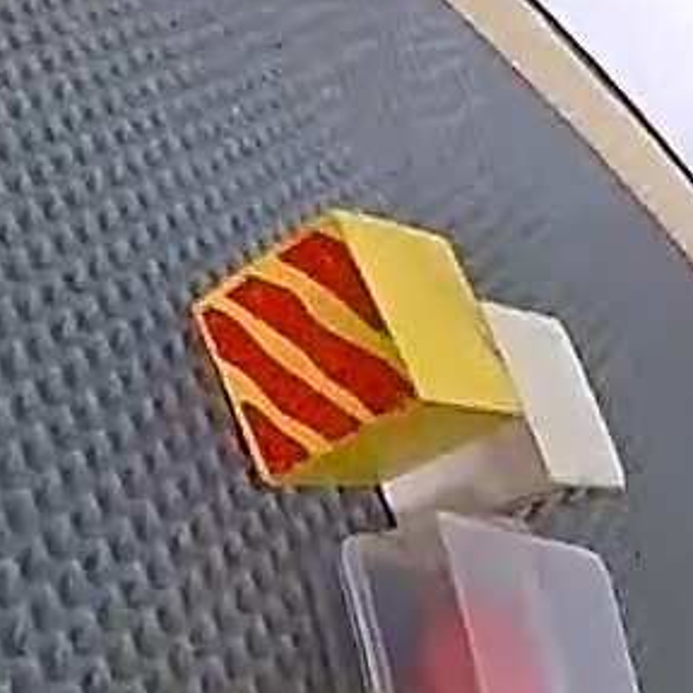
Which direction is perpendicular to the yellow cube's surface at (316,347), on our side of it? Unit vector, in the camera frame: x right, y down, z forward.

x=-0.47, y=-0.08, z=-0.88

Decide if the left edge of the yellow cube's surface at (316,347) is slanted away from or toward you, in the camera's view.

Away from me

